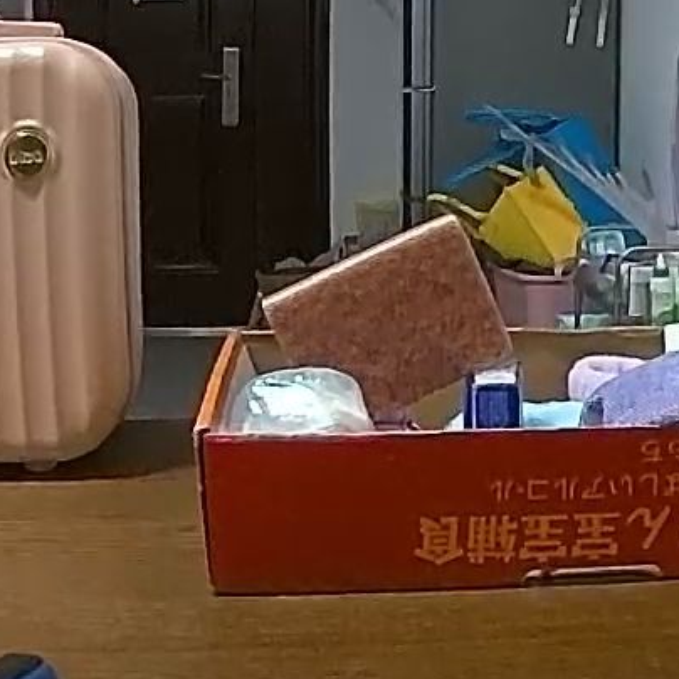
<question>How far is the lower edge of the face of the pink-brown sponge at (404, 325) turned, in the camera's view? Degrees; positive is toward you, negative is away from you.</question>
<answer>-11</answer>
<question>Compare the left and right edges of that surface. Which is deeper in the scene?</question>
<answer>The right edge</answer>
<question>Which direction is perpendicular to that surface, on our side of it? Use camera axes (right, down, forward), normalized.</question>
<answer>x=0.11, y=0.20, z=-0.97</answer>
